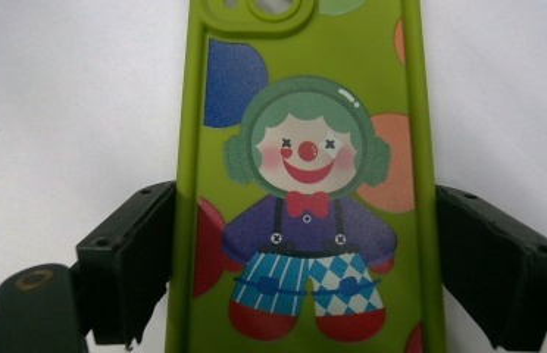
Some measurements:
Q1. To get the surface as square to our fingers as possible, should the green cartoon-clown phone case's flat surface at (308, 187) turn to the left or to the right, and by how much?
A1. Turn it to the right by 3°.

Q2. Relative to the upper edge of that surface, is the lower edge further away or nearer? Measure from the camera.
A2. Nearer.

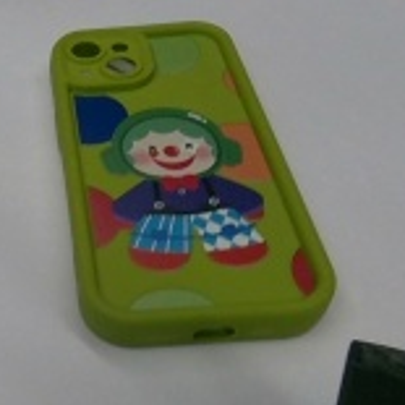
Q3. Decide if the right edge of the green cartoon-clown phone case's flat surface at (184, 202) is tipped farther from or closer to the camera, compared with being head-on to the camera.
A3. Farther from the camera.

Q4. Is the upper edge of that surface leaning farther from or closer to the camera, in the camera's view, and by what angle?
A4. Farther from the camera by 43°.

